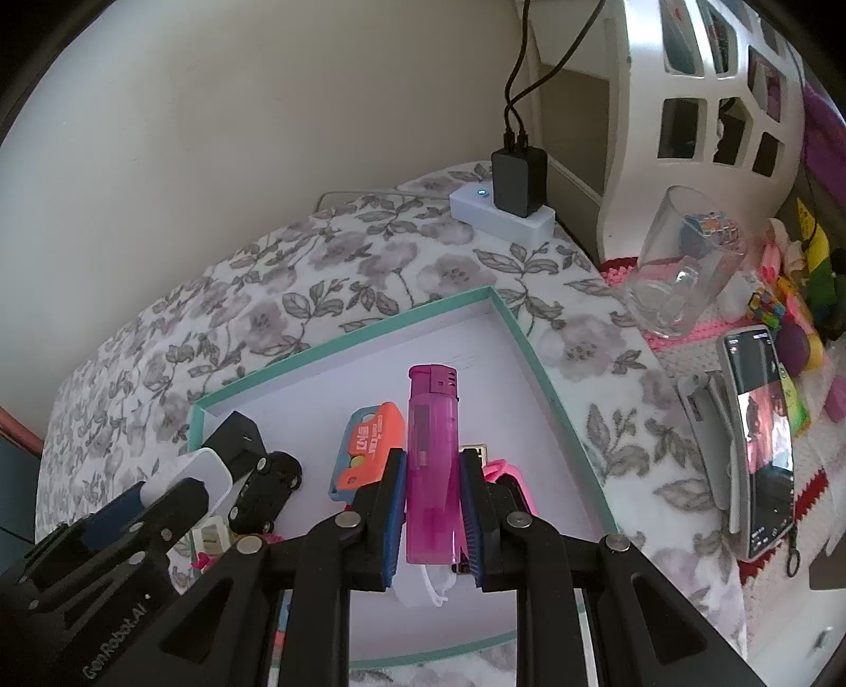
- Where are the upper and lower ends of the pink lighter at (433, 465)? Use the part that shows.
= (436, 364) and (430, 564)
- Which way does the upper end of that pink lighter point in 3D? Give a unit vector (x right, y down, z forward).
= (0.04, -0.86, 0.51)
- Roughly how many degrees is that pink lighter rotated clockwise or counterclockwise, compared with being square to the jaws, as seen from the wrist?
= CW by 2 deg
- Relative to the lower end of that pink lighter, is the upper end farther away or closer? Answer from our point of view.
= Farther away
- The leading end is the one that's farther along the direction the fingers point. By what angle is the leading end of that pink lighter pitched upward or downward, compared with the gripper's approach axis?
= Up by 49 deg
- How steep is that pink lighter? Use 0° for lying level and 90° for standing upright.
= 4 deg
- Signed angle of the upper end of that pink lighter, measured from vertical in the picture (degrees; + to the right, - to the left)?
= 2
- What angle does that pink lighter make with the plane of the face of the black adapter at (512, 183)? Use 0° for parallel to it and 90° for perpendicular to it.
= 52 deg
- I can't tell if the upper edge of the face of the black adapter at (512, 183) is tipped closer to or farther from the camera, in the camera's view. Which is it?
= Closer
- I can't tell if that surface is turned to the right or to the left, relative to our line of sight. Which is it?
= Left
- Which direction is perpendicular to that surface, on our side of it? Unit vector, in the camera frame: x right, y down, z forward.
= (-0.64, 0.69, -0.34)
